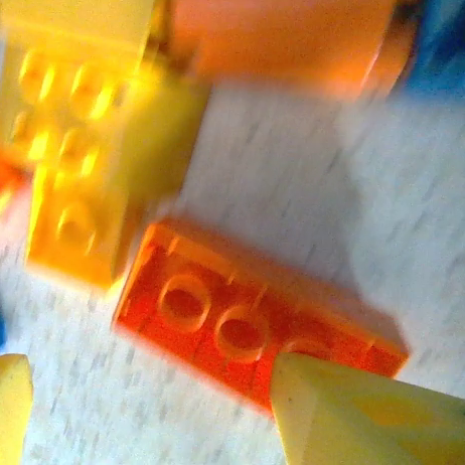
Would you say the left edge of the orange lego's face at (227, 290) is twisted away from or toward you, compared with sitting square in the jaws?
away from me
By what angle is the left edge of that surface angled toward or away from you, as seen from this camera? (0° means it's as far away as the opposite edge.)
away from me by 8 deg
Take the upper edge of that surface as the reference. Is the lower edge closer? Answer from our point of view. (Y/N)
N
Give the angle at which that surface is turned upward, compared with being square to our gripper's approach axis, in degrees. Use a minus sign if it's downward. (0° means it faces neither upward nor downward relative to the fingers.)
13
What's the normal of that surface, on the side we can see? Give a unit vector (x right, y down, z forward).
(-0.11, 0.24, -0.97)
